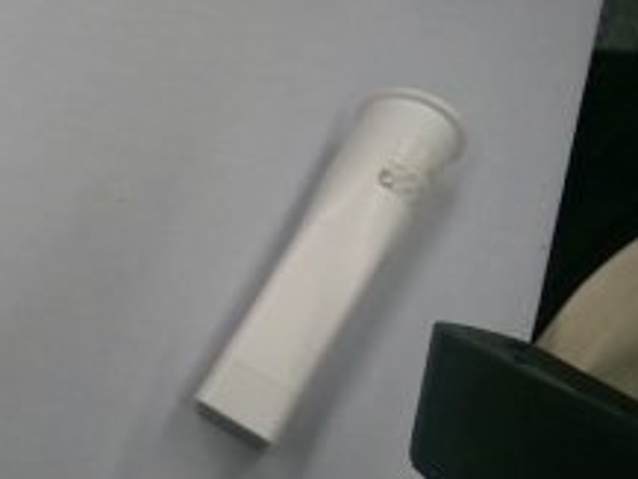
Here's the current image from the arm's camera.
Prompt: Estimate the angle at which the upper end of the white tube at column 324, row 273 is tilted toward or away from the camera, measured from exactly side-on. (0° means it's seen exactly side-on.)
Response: 21 degrees away

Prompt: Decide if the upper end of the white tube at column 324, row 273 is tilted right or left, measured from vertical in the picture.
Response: right

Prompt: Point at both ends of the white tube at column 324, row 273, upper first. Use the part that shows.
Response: column 433, row 96 and column 229, row 427

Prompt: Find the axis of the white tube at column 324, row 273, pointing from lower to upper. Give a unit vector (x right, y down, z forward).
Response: x=0.47, y=-0.80, z=0.37

